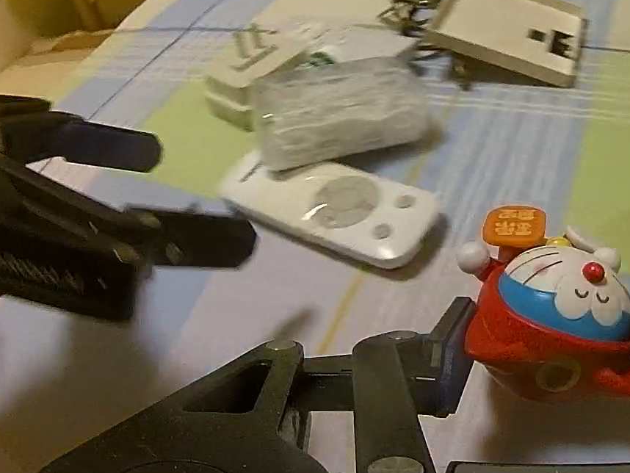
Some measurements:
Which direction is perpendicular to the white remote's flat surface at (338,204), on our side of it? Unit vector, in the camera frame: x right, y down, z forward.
[-0.34, -0.62, -0.71]

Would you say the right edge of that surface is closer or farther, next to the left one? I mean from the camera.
closer

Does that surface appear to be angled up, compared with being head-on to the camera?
yep

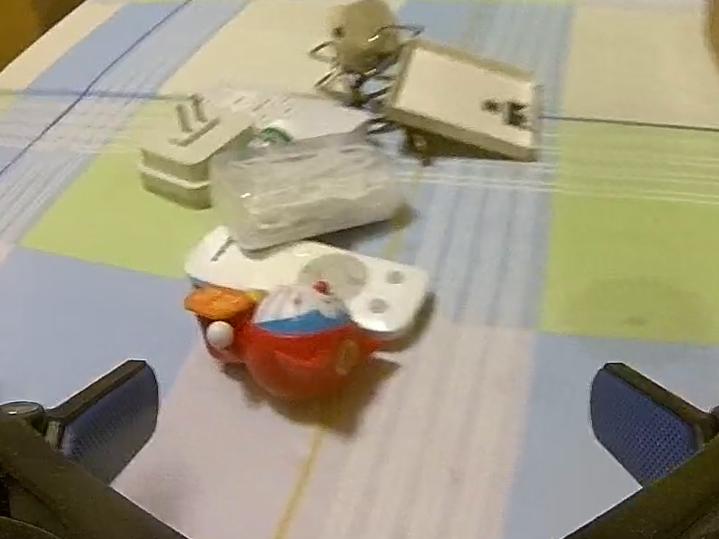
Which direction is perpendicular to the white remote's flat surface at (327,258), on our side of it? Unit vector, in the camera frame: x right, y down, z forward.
[-0.13, -0.70, -0.70]

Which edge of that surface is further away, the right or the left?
left

